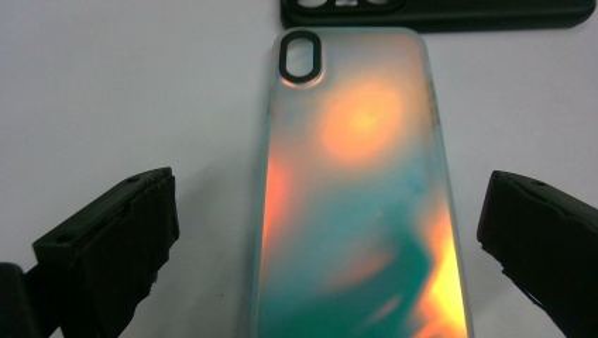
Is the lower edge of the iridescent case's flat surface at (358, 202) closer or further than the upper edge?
closer

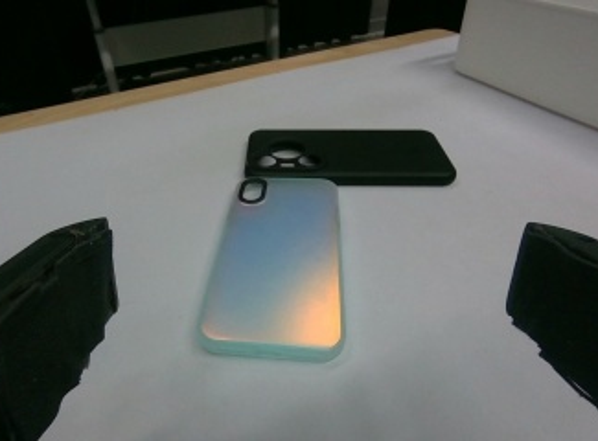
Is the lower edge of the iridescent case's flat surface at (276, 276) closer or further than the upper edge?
closer

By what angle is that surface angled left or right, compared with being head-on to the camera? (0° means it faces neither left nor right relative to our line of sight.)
0 degrees

